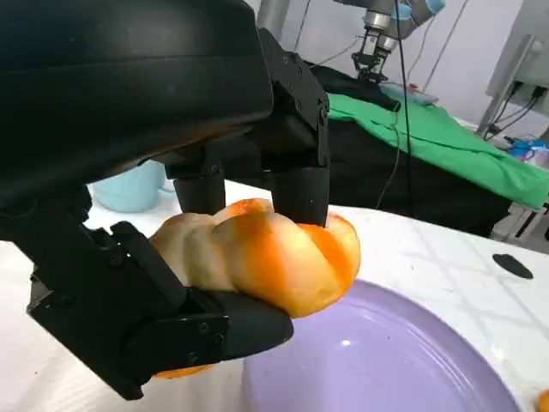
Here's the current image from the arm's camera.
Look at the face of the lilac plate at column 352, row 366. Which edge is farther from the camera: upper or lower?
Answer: the upper edge
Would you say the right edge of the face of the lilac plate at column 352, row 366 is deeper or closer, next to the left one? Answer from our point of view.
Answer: deeper
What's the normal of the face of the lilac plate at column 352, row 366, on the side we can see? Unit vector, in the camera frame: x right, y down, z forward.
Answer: [0.27, -0.82, -0.50]
